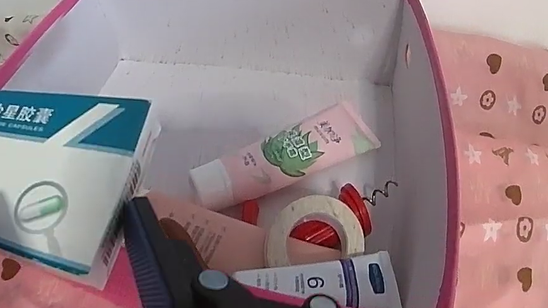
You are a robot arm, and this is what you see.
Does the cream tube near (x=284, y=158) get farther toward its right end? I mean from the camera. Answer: yep
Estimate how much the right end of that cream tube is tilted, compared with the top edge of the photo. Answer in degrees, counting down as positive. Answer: -25
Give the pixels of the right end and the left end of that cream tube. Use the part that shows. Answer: (x=370, y=115) and (x=195, y=195)
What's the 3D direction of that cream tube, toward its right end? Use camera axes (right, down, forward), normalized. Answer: (0.83, -0.34, 0.44)
